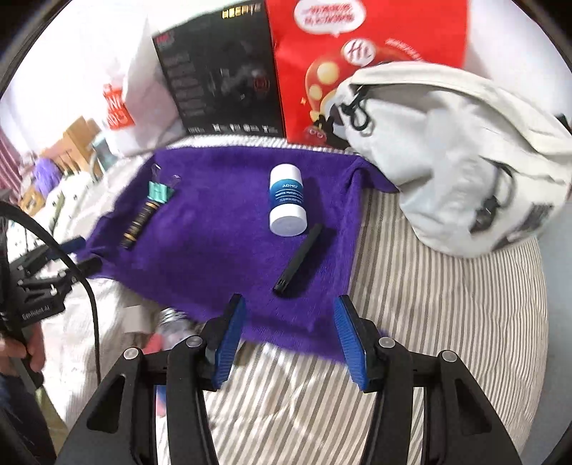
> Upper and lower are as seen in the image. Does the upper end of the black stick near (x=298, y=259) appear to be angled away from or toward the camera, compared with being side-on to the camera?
Away.
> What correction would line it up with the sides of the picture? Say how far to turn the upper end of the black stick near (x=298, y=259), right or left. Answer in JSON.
{"turn": "left", "degrees": 33}
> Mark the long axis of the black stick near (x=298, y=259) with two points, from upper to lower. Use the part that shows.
(x=320, y=224) and (x=275, y=294)
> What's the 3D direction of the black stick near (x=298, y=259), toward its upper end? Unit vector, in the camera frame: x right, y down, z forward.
[0.52, -0.72, 0.46]
